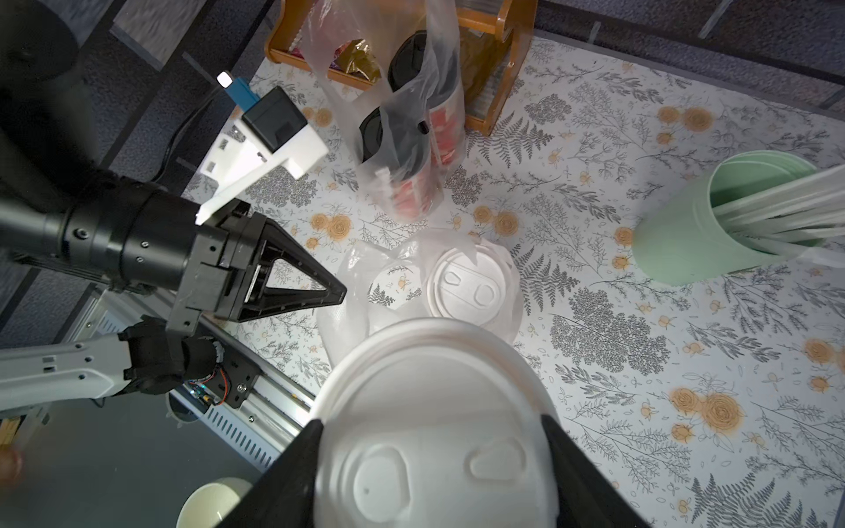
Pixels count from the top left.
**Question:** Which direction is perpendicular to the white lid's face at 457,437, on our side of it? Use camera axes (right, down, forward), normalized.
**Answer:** (-0.12, -0.37, -0.92)

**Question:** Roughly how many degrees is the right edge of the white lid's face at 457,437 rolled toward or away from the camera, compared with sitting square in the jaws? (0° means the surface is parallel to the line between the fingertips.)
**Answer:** 6° toward.

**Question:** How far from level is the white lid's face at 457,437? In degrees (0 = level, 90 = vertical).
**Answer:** 9°.

